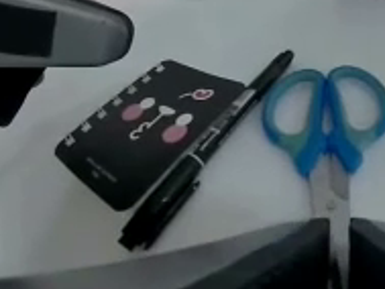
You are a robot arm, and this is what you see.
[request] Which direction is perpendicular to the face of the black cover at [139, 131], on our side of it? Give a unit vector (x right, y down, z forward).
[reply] x=-0.33, y=-0.64, z=-0.70
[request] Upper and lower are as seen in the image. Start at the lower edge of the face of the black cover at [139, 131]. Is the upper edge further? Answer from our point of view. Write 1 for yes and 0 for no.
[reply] 1
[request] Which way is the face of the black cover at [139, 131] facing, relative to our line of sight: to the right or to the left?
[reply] to the left
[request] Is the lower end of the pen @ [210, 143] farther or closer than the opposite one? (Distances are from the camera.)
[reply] closer
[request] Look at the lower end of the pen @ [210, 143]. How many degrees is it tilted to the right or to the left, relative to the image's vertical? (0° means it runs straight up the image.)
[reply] to the left by 40 degrees
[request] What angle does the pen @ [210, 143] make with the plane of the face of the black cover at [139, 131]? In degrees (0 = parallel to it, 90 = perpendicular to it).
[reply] 0 degrees
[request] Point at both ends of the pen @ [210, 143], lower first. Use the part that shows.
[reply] [126, 247] and [290, 50]
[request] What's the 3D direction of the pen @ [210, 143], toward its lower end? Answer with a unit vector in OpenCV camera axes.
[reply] x=-0.61, y=0.70, z=-0.37
